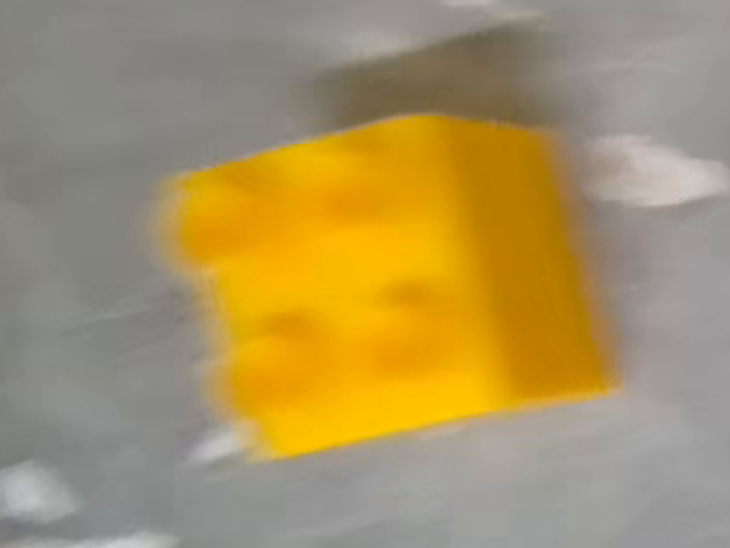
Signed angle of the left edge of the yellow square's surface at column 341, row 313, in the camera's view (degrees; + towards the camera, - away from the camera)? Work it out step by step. Normal (right, down, forward): [-0.65, 0.06, -0.75]
Result: -42
